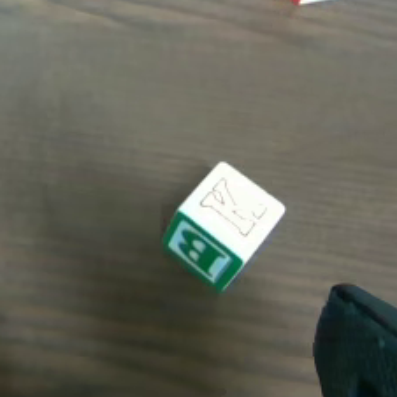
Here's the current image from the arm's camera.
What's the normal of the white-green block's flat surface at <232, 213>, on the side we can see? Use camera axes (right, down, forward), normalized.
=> (0.28, -0.48, -0.83)
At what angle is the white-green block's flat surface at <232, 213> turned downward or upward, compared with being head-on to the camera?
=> 29° upward.
